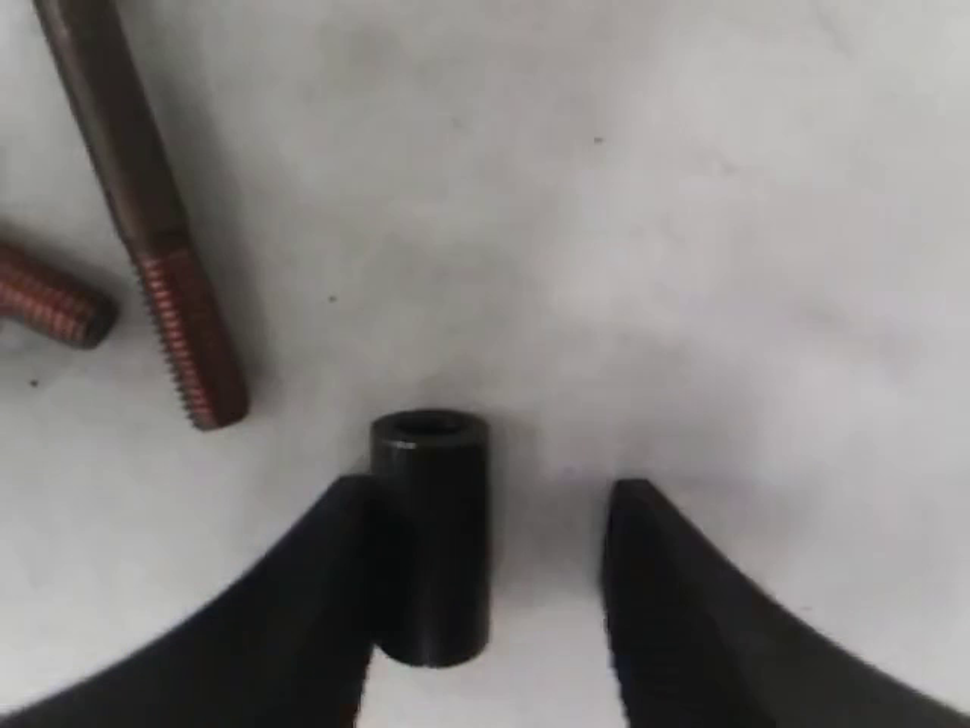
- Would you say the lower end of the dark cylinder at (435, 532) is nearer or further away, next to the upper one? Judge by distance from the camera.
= Further away.
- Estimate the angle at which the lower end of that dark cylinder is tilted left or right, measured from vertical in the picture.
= Right by 1 degree.
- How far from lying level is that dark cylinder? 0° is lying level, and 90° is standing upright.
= 1 degree.
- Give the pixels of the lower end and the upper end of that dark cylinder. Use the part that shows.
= (437, 667) and (433, 409)
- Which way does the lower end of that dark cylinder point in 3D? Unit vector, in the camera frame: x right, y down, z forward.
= [0.01, 0.98, 0.19]
